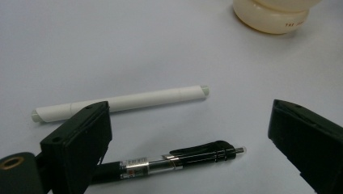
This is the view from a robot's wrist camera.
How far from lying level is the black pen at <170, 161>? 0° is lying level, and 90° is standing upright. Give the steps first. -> Ends: right <243, 144>; left <91, 178>
Axis, left to right (right, down, forward): (0.96, -0.13, 0.23)
Up: (0.10, -0.55, -0.83)
Result: 1 deg
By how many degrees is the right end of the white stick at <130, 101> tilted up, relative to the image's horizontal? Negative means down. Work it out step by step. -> Ends: right <209, 92>; left <31, 113>
Result: 7
